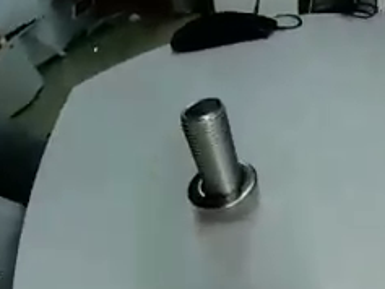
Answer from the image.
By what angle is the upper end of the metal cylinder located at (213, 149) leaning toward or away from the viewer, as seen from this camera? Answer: Toward by 35 deg.
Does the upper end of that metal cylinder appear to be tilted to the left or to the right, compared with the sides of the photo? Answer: Left.
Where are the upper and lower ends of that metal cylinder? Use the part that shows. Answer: (198, 100) and (229, 198)
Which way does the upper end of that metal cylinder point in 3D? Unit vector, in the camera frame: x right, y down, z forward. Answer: (-0.31, -0.79, -0.53)
